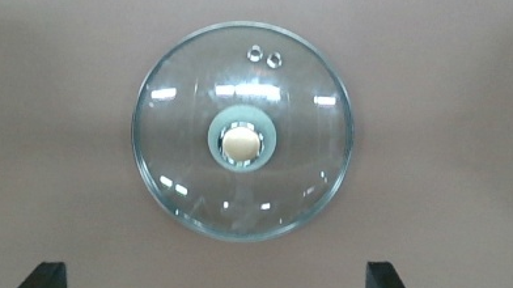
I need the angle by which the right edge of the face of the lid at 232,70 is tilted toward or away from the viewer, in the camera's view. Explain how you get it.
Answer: Normal (right, down, forward): [0.01, 0.23, -0.97]
Result: 2° toward
